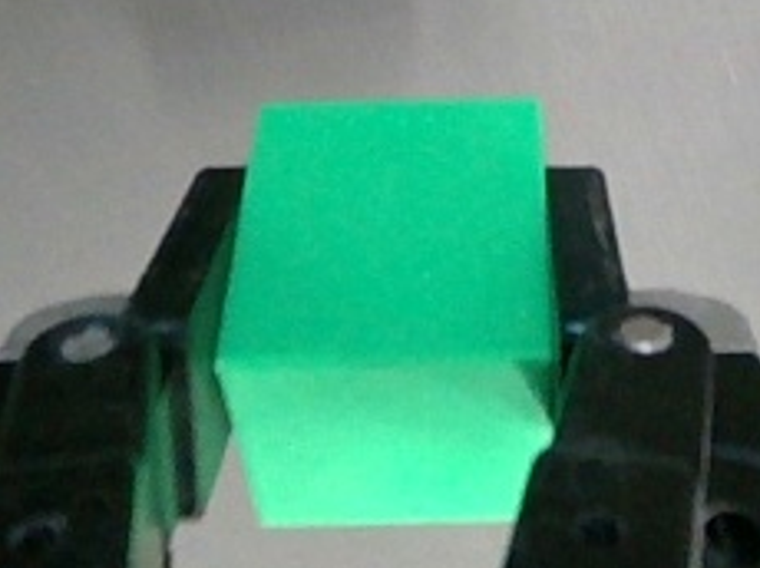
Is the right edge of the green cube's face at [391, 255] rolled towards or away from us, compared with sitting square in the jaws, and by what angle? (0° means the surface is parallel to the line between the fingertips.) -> away by 1 degree
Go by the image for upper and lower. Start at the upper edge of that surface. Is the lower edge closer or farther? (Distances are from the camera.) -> closer
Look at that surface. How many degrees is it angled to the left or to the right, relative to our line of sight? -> left by 3 degrees
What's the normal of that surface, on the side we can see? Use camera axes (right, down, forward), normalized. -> (-0.06, -0.54, -0.84)
